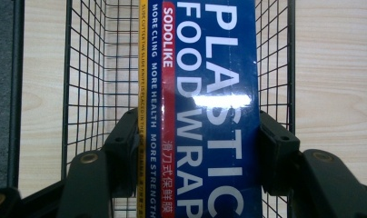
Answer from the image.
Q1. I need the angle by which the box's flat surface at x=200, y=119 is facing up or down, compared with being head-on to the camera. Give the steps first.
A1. Normal (right, down, forward): [0.16, -0.08, -0.98]
Result: Up by 2 degrees

